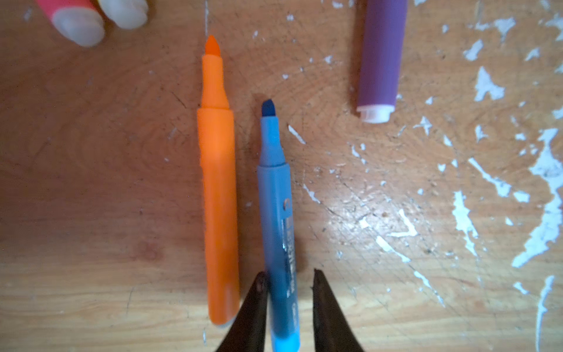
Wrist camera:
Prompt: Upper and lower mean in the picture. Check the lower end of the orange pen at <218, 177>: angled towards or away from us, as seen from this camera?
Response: away from us

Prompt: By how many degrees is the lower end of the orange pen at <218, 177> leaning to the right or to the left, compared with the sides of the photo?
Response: to the right by 3 degrees

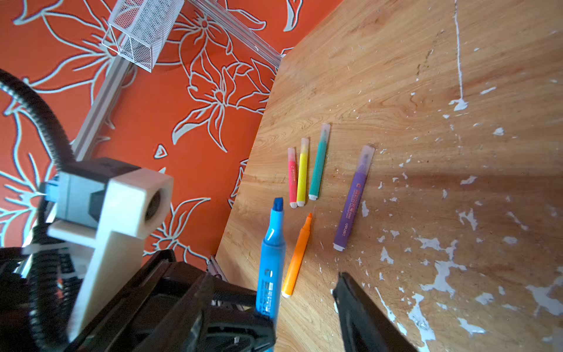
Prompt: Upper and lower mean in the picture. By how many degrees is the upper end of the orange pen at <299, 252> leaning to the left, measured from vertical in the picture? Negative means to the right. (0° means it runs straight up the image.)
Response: -17

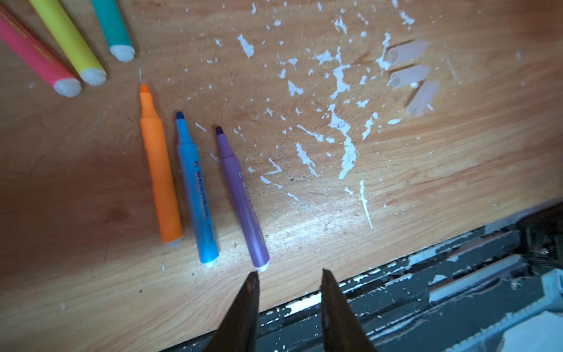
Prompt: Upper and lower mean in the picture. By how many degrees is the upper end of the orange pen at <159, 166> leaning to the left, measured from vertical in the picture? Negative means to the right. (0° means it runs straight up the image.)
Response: 11

